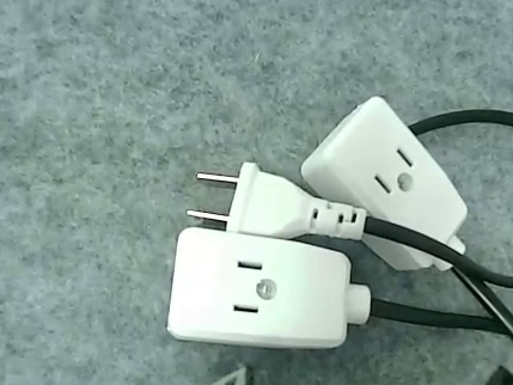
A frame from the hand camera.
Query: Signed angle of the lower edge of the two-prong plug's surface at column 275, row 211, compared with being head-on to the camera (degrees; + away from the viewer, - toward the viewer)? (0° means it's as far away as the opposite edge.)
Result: -20
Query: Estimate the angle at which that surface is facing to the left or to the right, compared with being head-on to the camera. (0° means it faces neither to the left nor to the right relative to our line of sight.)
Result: 3° to the left
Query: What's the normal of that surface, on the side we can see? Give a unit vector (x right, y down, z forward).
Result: [-0.07, -0.38, -0.92]
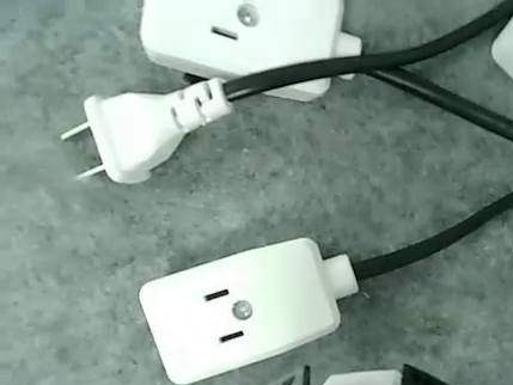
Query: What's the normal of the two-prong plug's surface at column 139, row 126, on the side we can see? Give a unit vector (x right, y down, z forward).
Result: [-0.32, -0.07, -0.95]
